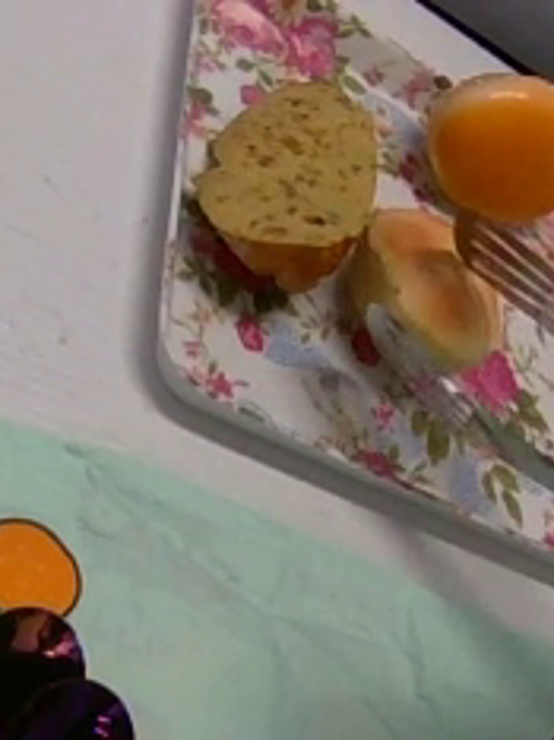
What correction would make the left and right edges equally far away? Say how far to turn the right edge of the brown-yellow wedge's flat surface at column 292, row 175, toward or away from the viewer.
Turn it toward the viewer by 5°.

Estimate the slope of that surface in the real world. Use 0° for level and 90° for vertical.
34°.

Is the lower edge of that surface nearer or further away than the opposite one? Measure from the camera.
Nearer.

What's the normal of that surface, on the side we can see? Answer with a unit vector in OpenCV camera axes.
[0.04, -0.77, -0.64]

